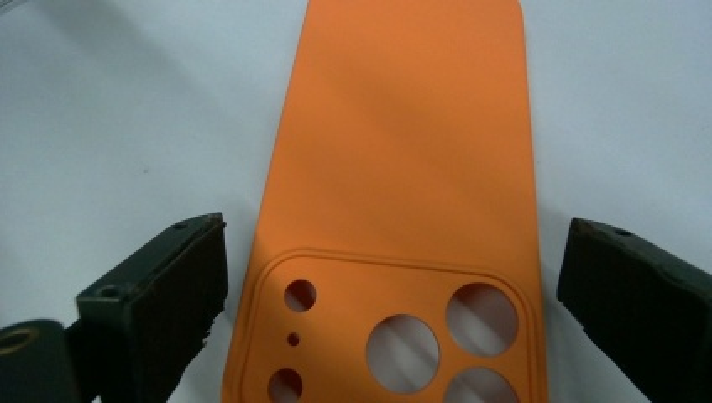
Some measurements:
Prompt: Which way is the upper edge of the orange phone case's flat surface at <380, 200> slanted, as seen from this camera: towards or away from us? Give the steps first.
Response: Normal (right, down, forward): (-0.01, -0.40, -0.92)
Result: away from us

